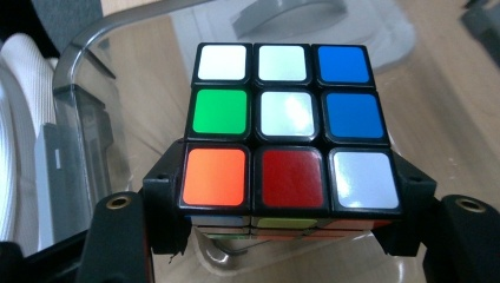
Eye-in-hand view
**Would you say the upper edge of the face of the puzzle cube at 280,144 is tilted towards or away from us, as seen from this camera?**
away

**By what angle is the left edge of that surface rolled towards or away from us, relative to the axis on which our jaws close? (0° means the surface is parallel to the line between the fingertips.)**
1 degree away

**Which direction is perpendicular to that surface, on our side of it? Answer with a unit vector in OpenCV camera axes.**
[-0.01, -0.41, -0.91]

